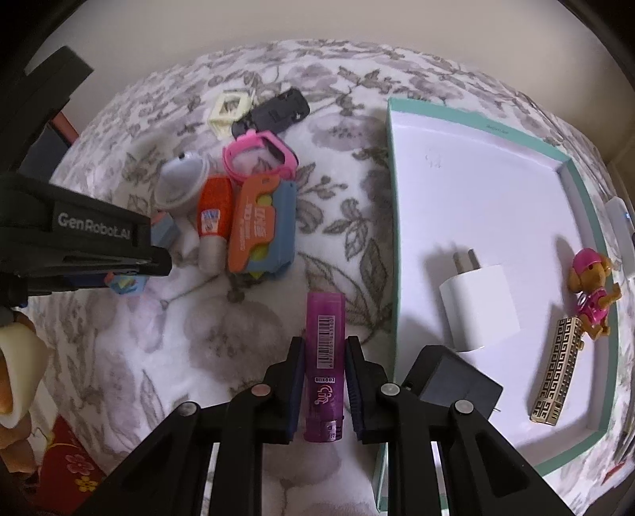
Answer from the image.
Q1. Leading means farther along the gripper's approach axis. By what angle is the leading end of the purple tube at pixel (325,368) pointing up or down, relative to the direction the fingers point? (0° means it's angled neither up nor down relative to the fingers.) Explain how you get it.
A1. Ends: upper (325,292); lower (325,442)
Axis, lower to upper (right, down, forward): (0.01, -0.95, 0.32)
Fingers: (0.02, -0.17, 0.99)
Result: 61 degrees up

